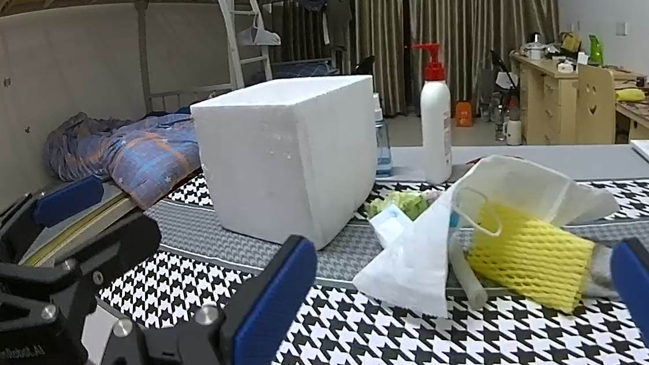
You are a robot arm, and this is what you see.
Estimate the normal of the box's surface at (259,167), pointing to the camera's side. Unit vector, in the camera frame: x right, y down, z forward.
[-0.51, 0.40, -0.76]
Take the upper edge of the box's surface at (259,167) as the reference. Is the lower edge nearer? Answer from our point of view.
No.
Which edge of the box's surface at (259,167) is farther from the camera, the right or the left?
Left.
